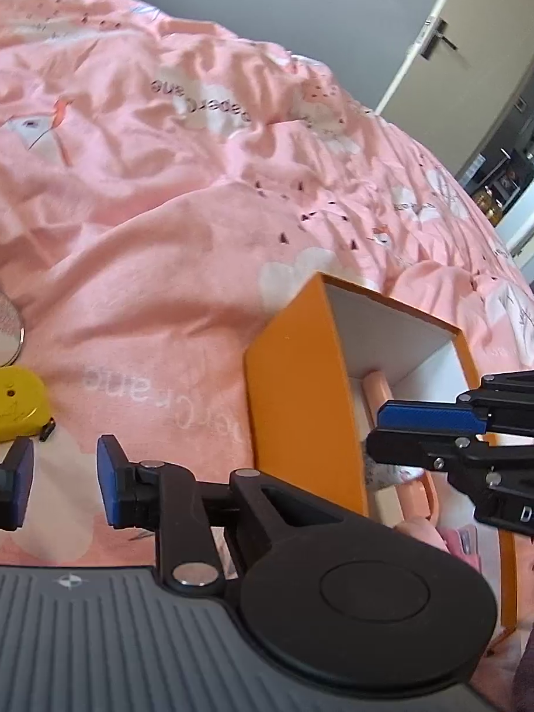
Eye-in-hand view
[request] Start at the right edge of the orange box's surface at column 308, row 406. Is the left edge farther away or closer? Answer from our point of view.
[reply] farther away
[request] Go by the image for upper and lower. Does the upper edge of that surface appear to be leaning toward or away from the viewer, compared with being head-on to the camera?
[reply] away from the viewer
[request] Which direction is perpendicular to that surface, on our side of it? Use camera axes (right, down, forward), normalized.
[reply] [-0.84, -0.18, -0.52]
